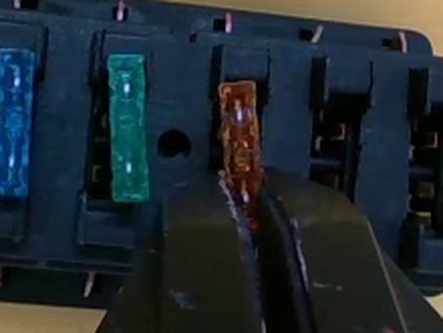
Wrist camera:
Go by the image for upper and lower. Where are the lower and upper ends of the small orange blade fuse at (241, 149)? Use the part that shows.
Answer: (247, 217) and (236, 82)
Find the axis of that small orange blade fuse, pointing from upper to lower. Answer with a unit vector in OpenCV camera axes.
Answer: (0.05, 0.80, -0.60)
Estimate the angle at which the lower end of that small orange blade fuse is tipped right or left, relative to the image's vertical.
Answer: Right by 5°
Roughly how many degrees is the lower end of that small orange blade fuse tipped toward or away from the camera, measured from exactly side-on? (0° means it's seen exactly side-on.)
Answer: Toward the camera by 38°
